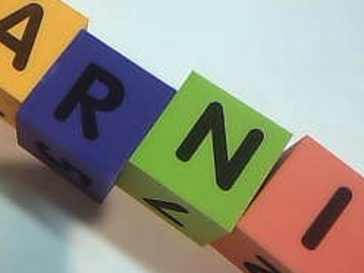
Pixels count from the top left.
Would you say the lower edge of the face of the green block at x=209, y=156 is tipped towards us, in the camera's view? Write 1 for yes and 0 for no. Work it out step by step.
Normal (right, down, forward): x=0.16, y=-0.30, z=-0.94
Result: 1
